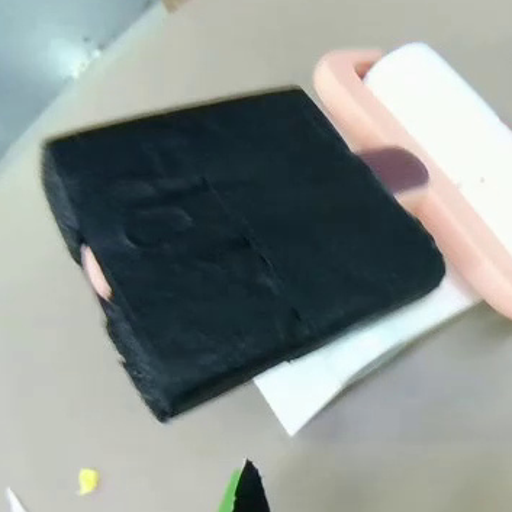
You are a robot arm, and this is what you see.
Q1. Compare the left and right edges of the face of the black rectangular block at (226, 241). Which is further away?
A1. the right edge

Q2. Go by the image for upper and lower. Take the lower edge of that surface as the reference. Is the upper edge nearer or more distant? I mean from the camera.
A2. more distant

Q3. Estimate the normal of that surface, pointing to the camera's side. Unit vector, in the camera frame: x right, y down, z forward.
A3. [0.17, -0.58, -0.79]

